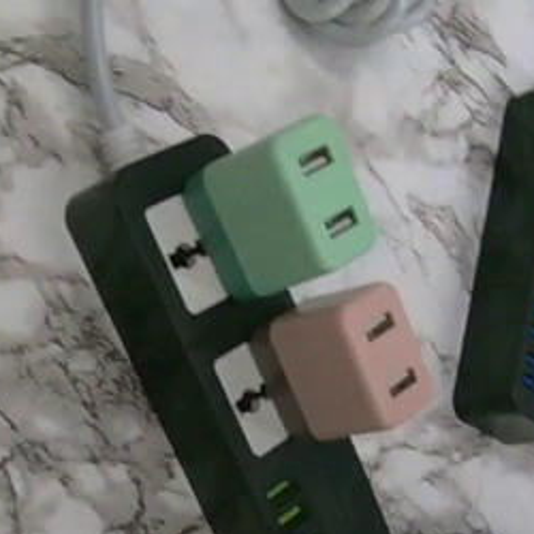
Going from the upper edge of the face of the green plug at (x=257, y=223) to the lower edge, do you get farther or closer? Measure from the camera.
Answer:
farther
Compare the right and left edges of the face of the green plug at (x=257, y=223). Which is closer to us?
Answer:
the right edge
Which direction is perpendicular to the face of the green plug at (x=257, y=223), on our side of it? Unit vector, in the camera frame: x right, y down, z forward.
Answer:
[-0.64, 0.40, -0.65]
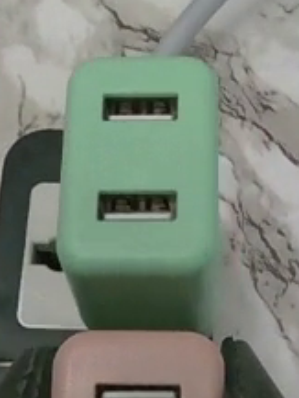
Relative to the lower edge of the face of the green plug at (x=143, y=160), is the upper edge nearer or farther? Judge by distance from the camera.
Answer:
farther
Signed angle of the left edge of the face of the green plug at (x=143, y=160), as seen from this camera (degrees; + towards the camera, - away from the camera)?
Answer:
-4
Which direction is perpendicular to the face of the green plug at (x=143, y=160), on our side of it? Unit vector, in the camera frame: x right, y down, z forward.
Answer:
[-0.06, -0.38, -0.93]
